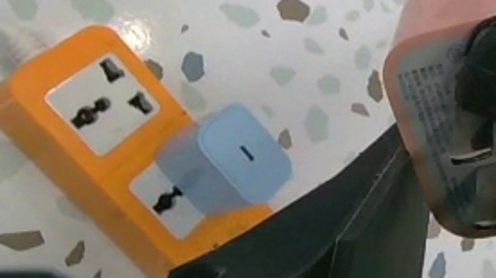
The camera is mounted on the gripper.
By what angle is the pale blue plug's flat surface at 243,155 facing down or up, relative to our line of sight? Up by 9°
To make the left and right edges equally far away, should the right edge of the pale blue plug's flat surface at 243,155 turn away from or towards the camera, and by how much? Turn it towards the camera by 26°
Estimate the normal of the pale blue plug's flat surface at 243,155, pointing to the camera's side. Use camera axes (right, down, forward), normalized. [0.44, -0.15, -0.89]
